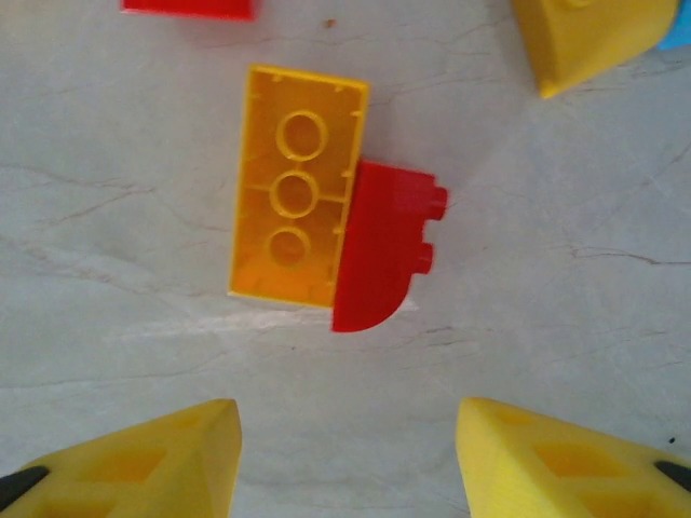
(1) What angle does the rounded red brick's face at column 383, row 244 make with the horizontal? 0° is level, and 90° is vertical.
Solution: 1°.
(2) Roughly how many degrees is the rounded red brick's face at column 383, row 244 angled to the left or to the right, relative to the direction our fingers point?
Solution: 1° right.
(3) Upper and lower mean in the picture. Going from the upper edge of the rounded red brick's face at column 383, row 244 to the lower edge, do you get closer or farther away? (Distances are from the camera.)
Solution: Farther away.
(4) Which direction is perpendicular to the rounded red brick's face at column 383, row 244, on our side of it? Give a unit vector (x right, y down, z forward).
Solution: x=0.02, y=0.29, z=-0.96
